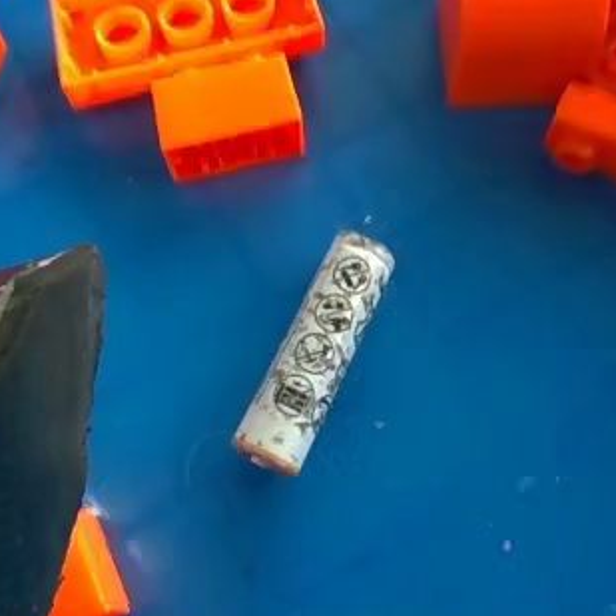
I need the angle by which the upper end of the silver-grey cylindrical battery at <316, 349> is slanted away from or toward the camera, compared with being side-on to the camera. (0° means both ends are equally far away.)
Away from the camera by 14 deg
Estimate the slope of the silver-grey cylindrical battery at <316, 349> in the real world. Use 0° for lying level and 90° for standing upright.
0 deg
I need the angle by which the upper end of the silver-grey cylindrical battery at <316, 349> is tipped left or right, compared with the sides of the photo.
Right by 24 deg
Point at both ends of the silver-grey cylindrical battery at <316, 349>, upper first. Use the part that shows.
<367, 237> and <262, 466>
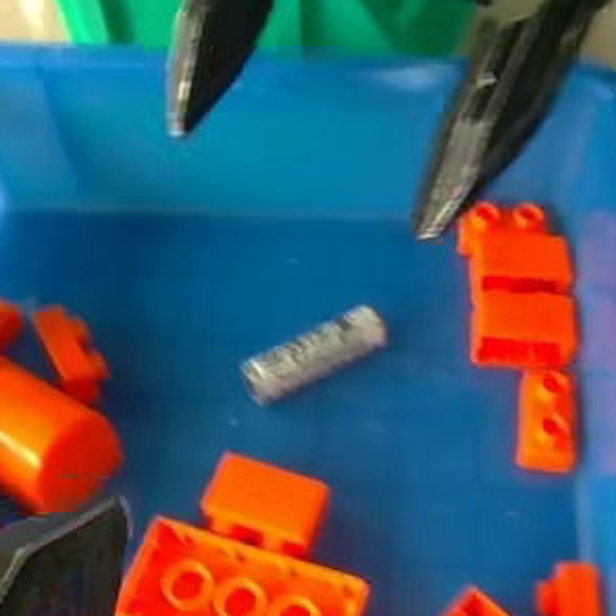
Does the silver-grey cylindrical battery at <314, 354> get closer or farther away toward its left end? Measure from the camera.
Closer
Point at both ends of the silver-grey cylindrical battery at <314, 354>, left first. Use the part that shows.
<246, 385> and <383, 322>
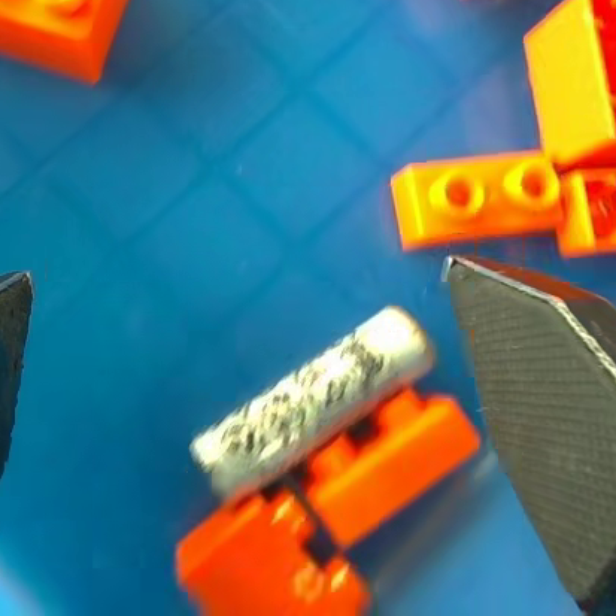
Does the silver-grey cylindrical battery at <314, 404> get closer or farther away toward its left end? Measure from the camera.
Closer
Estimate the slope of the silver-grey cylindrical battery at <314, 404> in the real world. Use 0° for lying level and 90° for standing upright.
1 deg
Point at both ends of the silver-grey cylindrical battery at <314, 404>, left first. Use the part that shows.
<207, 480> and <421, 327>
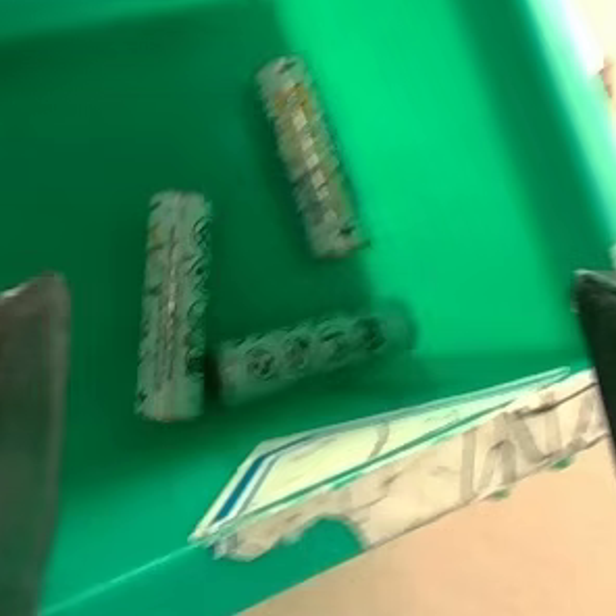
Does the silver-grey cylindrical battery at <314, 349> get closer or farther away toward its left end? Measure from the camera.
Closer
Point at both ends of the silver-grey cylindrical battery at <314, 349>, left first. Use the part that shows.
<215, 376> and <414, 321>
